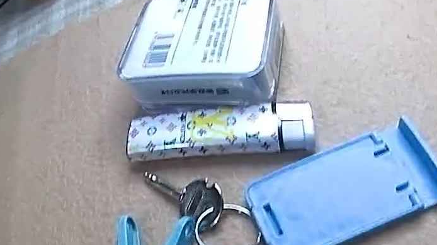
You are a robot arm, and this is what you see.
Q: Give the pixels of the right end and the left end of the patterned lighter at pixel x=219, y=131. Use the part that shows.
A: x=314, y=127 and x=125, y=142
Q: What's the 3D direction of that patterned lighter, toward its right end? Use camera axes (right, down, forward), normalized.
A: [0.97, -0.11, -0.24]
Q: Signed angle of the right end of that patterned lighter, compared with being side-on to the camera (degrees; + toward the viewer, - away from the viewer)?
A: 14
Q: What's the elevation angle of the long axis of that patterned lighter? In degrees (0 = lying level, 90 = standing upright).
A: 0 deg.
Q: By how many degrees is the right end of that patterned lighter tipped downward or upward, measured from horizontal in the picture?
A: Upward by 4 deg.
